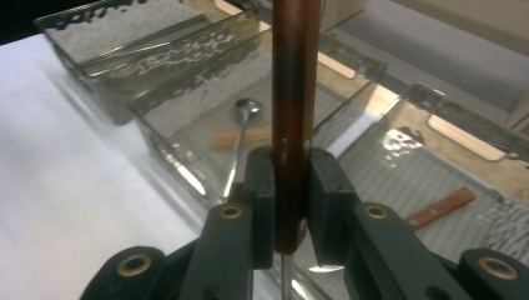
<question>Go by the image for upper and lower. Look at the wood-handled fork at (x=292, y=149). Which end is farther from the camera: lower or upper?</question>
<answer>lower</answer>
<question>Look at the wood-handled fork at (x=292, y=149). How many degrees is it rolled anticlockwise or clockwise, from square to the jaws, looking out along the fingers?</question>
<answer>0 deg</answer>
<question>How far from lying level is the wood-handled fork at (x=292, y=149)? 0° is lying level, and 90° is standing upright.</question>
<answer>54 deg</answer>
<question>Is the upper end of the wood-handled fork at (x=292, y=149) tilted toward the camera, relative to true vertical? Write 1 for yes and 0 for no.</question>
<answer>0</answer>
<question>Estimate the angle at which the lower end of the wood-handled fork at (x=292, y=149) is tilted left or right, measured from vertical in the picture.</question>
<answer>left by 3 deg</answer>
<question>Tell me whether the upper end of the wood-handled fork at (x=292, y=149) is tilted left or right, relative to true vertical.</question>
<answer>left</answer>
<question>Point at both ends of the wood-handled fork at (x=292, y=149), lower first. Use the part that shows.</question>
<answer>(x=285, y=298) and (x=298, y=0)</answer>
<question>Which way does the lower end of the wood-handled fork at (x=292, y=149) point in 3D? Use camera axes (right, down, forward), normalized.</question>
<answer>x=-0.01, y=0.96, z=0.30</answer>
